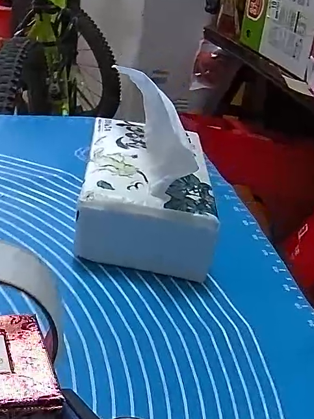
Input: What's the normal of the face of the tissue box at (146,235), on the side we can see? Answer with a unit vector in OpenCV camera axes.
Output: x=0.01, y=0.51, z=-0.86
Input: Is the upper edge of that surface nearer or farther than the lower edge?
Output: Nearer.
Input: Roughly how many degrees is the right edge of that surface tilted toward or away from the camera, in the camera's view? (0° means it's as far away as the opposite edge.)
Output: Toward the camera by 1 deg.
